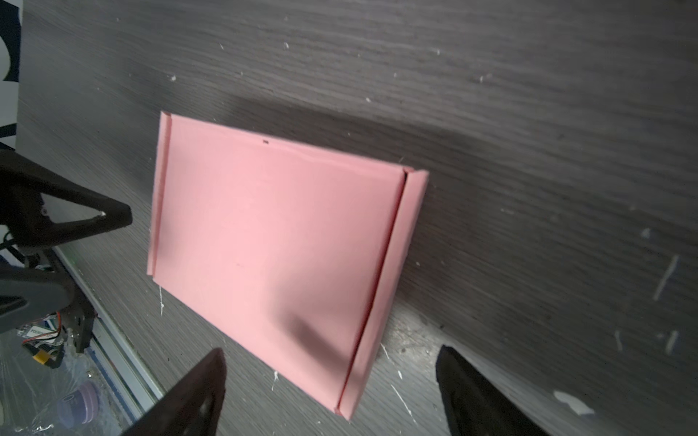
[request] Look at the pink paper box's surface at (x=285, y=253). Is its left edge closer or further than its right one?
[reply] further
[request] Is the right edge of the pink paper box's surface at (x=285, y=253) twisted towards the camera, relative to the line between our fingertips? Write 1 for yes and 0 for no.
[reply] 1
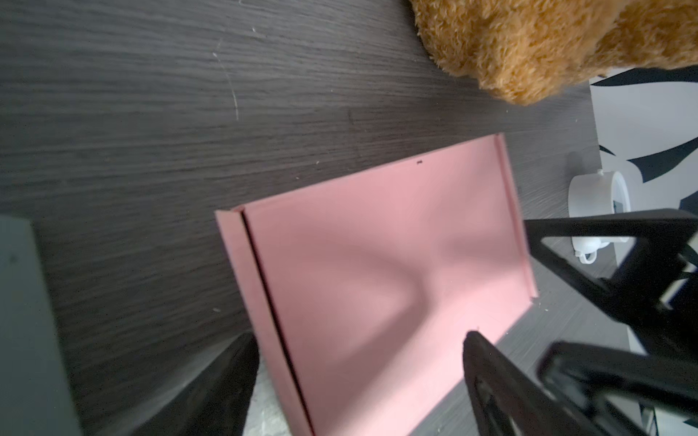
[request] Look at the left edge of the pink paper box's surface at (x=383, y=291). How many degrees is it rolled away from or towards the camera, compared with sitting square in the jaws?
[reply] 30° towards
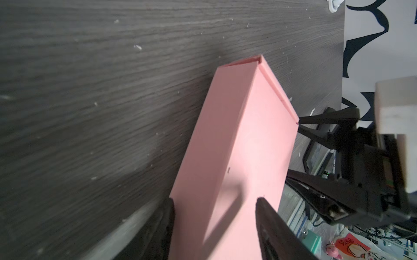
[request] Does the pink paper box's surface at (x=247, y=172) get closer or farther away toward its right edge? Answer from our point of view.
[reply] farther away
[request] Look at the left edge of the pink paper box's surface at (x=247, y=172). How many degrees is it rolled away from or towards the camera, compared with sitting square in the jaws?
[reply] 42° towards
